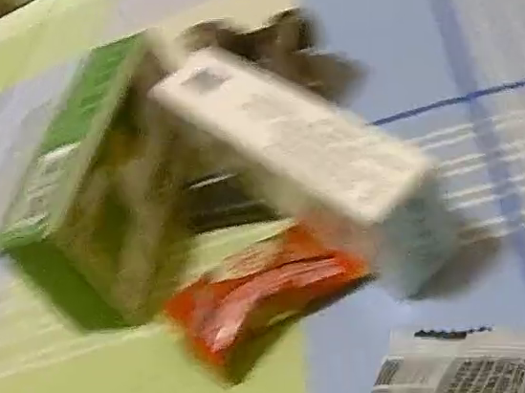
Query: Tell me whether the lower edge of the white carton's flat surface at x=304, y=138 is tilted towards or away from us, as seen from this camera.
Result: Towards us
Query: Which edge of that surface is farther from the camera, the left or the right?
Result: The left edge
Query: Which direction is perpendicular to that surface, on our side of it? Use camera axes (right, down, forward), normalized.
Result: [-0.43, -0.58, -0.69]
